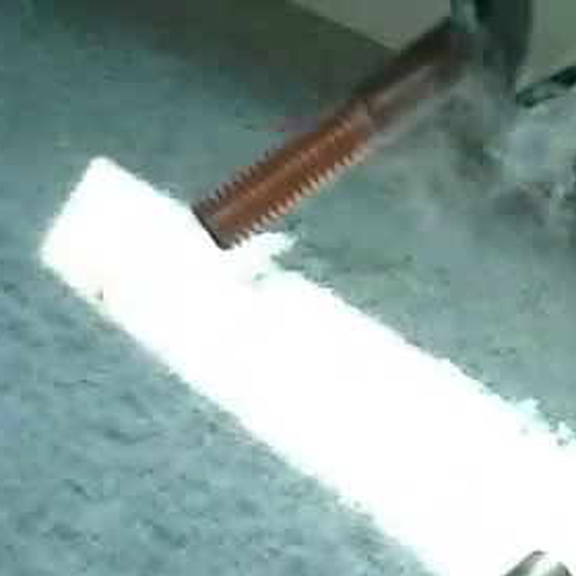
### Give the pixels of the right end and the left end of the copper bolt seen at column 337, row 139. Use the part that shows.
column 471, row 42 and column 208, row 232

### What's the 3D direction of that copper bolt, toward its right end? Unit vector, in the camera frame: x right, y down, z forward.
(0.80, -0.59, 0.09)

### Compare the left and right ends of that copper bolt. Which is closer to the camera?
left

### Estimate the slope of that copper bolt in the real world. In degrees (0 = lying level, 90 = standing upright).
29°

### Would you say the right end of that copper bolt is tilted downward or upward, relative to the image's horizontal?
up

